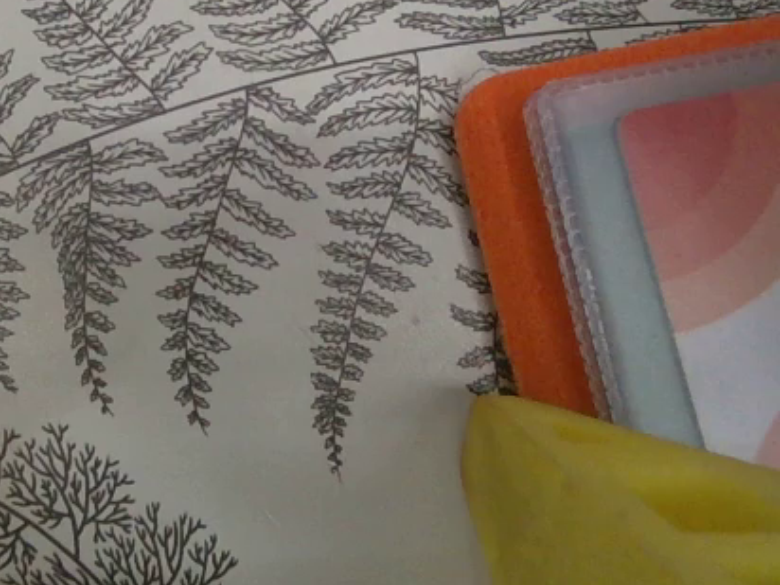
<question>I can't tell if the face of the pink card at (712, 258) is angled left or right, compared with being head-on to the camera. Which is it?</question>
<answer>Right.</answer>
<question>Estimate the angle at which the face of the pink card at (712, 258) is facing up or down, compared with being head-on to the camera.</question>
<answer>2° down.</answer>
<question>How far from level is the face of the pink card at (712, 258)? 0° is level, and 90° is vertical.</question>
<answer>6°.</answer>
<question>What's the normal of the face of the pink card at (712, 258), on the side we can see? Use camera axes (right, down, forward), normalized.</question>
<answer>(0.28, 0.09, -0.96)</answer>
